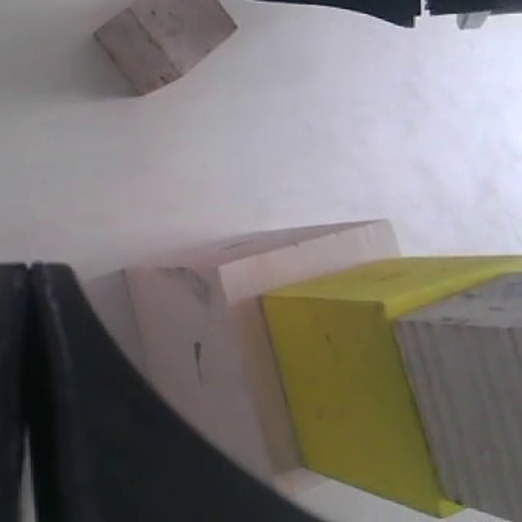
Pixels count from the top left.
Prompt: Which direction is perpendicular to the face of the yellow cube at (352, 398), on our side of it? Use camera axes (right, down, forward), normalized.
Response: [-0.80, 0.24, -0.55]

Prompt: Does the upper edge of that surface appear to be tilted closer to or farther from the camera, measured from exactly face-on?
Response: closer to the camera

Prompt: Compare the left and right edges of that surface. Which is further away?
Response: the left edge

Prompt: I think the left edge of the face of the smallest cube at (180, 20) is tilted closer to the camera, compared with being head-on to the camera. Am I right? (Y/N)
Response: Y

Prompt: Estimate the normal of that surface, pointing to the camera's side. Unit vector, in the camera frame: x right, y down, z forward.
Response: [0.55, -0.07, -0.83]

